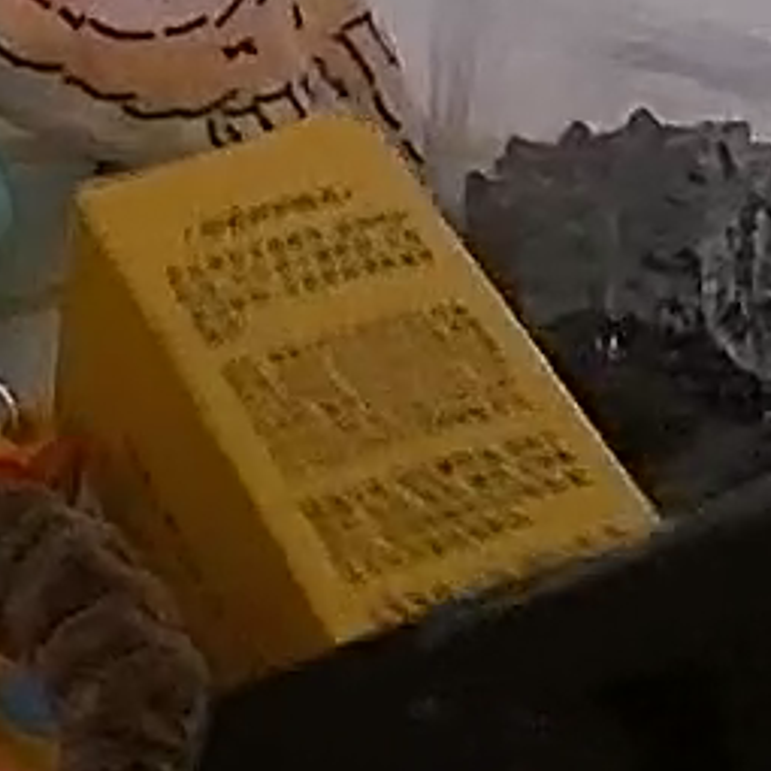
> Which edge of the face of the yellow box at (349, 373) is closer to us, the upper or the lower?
Lower.
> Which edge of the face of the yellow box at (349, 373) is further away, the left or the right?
Right.
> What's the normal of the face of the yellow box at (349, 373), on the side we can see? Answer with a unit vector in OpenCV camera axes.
x=0.21, y=-0.65, z=-0.73
